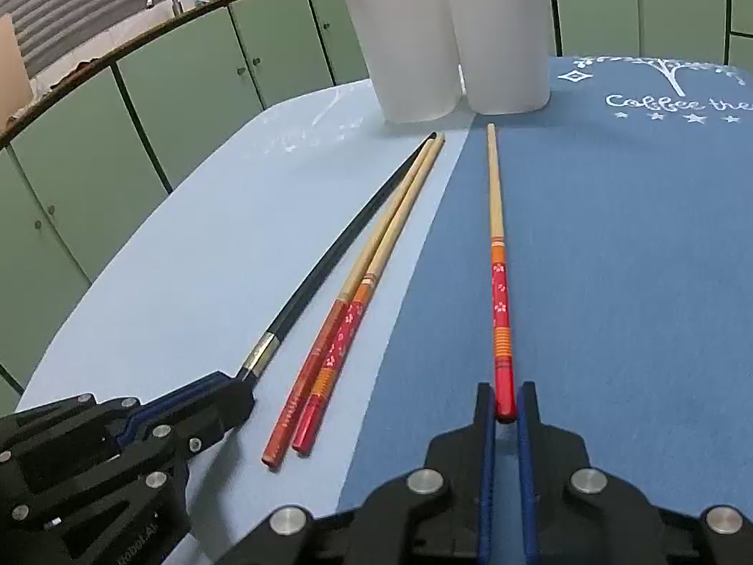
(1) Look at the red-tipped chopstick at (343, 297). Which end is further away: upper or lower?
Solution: Upper.
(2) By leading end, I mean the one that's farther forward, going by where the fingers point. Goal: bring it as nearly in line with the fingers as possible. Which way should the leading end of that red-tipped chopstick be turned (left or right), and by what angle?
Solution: Turn it 7° left.
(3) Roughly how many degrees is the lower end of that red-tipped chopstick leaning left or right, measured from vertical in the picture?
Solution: 26° left.
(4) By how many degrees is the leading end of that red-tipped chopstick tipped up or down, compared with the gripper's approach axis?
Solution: 29° up.
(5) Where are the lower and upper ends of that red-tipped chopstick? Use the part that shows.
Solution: (271, 468) and (431, 133)
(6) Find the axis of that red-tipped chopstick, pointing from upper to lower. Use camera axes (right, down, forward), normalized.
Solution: (-0.30, 0.68, -0.67)
